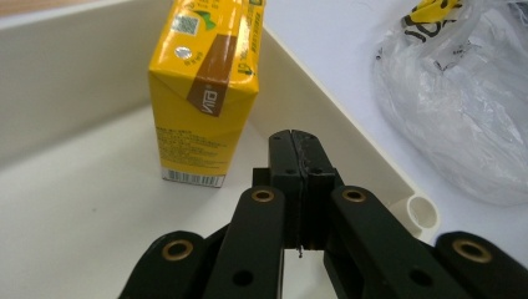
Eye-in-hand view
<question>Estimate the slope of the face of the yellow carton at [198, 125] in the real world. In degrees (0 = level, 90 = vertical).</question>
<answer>86 degrees.</answer>
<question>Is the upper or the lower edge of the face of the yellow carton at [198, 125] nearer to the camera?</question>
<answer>Upper.</answer>
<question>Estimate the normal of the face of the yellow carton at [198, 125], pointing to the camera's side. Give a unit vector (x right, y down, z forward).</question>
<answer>[-0.04, 0.85, -0.52]</answer>
